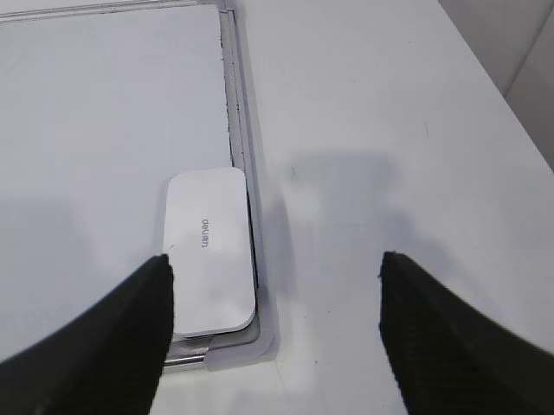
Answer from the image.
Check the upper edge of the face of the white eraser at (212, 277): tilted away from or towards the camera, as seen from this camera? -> Away
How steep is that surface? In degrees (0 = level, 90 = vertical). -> 3°
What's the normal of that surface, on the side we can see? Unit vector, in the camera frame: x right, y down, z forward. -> x=0.01, y=-0.51, z=-0.86
